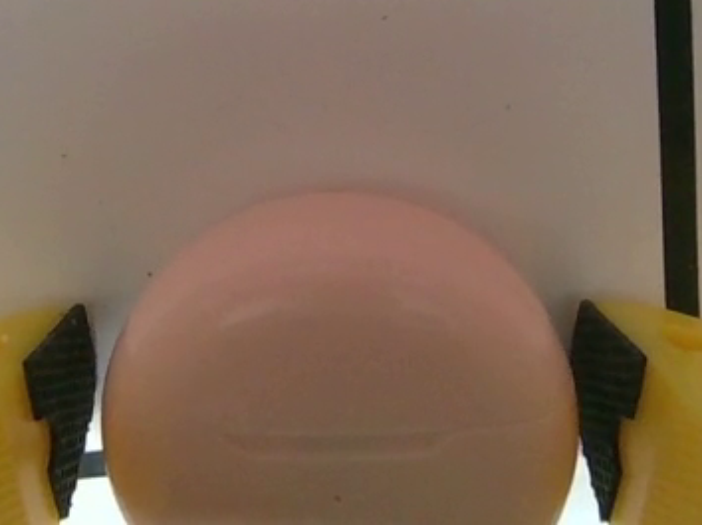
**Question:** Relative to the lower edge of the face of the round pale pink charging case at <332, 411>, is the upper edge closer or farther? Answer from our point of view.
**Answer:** Closer.

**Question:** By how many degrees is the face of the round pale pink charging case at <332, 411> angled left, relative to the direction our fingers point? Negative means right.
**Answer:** 1

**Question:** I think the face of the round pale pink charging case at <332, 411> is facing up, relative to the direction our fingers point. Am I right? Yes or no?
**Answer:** Yes.

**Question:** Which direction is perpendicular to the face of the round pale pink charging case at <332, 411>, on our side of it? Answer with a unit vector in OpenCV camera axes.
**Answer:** x=0.02, y=0.43, z=-0.90

